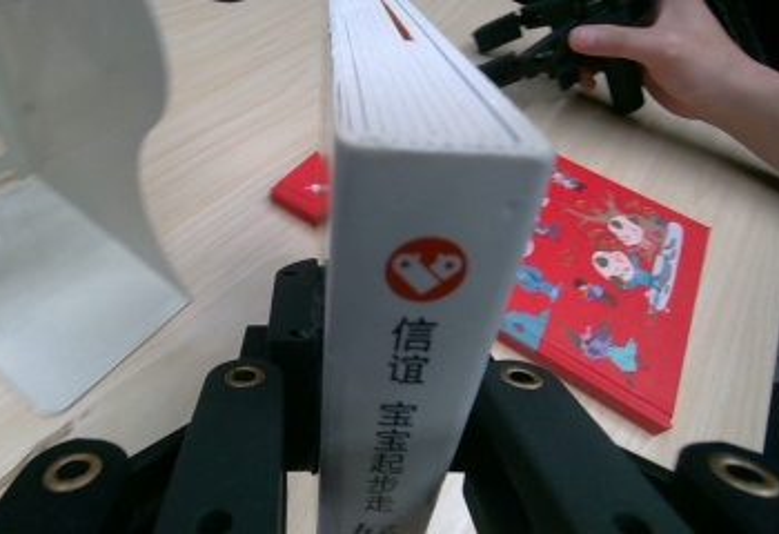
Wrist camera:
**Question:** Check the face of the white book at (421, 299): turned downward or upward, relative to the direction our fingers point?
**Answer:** down

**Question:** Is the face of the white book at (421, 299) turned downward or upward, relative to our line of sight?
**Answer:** down

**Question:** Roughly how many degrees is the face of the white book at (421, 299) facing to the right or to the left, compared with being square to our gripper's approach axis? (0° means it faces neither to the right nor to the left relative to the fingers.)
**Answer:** 4° left

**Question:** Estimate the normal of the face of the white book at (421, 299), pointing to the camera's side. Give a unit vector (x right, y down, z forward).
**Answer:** (0.07, 0.58, -0.81)

